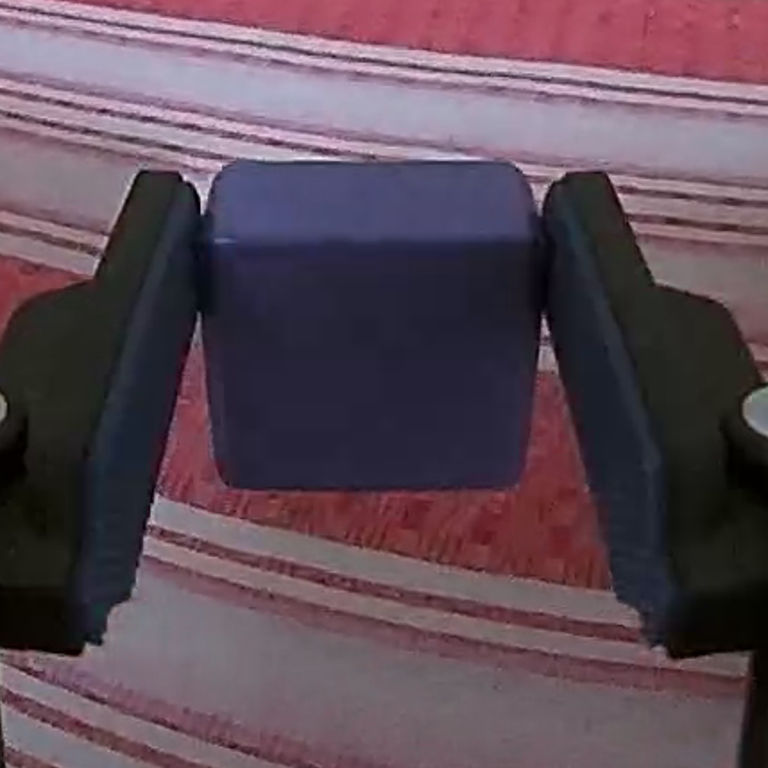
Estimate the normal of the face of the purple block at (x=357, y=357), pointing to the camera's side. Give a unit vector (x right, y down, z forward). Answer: [0.02, 0.66, -0.75]
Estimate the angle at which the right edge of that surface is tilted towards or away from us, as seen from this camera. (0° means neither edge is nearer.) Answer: 0 degrees
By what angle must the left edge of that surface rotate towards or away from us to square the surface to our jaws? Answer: 0 degrees
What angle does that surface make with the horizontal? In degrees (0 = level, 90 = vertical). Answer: 81 degrees
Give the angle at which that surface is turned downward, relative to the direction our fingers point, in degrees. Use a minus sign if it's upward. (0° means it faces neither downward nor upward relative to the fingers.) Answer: 2
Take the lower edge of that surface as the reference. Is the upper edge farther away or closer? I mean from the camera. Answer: closer
